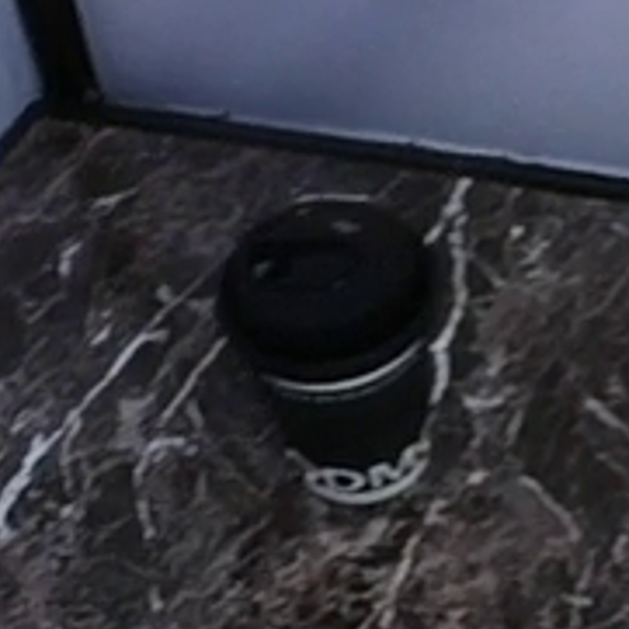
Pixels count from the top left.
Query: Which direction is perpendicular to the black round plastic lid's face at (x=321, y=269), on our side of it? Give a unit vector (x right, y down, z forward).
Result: x=-0.13, y=-0.66, z=-0.74
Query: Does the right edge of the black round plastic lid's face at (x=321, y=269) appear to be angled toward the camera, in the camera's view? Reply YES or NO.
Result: YES
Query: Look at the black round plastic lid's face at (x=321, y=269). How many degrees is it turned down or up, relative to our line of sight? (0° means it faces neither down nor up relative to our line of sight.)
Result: 44° up
